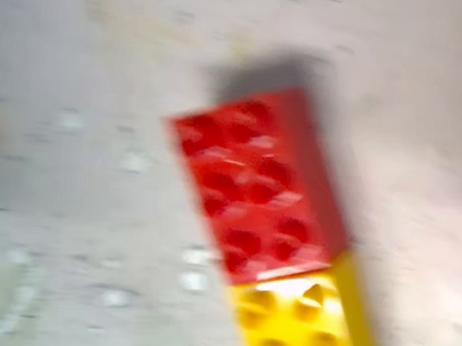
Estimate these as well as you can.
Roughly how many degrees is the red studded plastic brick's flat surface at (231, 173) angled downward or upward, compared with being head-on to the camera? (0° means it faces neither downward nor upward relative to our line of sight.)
Downward by 14°
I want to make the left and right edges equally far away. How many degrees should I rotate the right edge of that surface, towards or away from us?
Turn it away from us by 28°
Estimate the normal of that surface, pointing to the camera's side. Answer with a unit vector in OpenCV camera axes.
[-0.45, 0.21, -0.87]
